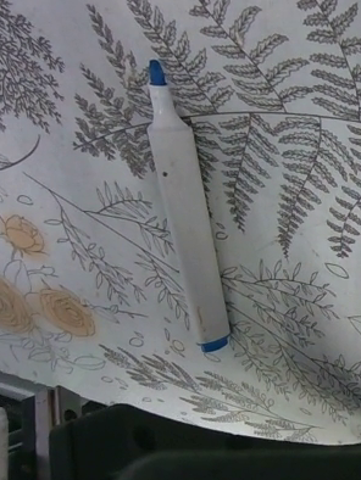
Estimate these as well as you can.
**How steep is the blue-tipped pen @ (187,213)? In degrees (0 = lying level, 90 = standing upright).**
1 degree

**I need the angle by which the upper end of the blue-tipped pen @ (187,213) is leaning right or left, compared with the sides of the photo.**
Left by 12 degrees

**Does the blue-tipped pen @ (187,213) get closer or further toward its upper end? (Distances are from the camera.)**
Closer

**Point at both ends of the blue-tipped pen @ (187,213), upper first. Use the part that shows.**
(154,60) and (216,350)

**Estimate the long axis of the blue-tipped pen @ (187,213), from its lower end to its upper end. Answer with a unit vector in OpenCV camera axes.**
[-0.15, -0.87, -0.48]

